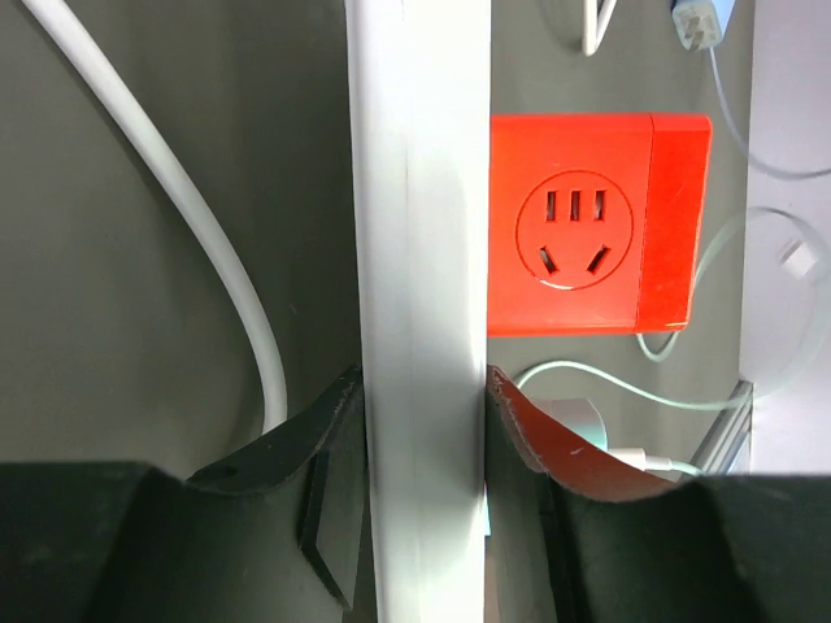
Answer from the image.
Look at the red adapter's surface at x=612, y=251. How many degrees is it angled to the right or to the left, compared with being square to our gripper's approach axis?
3 degrees to the right.

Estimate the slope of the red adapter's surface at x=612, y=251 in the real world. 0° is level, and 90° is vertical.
44 degrees.

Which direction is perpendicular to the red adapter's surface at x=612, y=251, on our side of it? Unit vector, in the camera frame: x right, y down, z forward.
[0.01, 0.23, -0.97]

